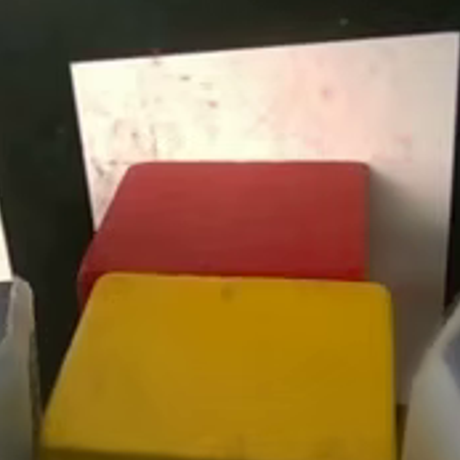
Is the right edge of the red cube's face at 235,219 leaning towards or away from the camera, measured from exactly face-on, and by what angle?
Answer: towards by 2 deg
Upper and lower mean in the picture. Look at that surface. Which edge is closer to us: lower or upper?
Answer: lower
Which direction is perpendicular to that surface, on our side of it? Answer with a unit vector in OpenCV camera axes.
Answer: [-0.02, -0.89, -0.46]
